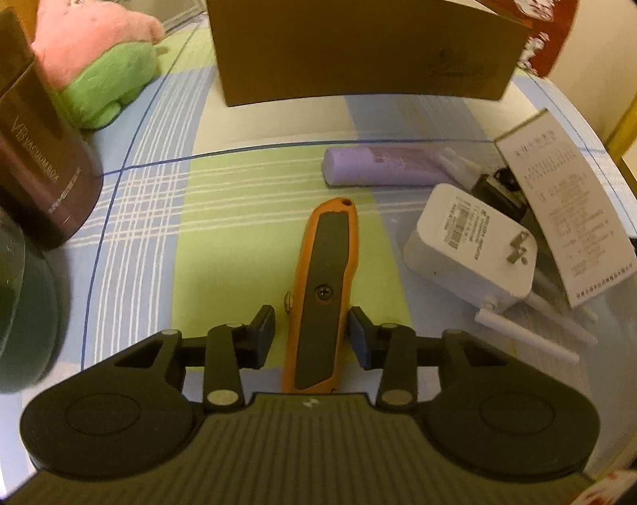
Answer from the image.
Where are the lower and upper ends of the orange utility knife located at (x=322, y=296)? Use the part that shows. (x=305, y=396) and (x=338, y=196)
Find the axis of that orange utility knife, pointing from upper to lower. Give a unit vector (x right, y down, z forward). (-0.15, 0.80, -0.58)
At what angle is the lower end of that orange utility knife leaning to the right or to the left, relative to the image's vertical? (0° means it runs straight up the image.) to the left by 9°
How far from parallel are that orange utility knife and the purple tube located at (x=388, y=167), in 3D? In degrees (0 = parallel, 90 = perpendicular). 70°
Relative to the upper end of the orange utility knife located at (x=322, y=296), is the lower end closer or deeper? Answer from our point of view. closer
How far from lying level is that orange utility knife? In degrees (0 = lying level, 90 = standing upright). 9°
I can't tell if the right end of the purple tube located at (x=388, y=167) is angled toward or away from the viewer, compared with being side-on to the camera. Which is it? away from the viewer
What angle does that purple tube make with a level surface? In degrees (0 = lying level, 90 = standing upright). 9°
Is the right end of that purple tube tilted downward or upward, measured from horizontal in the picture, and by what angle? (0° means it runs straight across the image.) downward by 3°
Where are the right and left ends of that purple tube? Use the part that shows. (x=453, y=171) and (x=322, y=165)
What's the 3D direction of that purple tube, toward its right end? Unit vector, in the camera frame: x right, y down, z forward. (0.97, -0.07, 0.25)
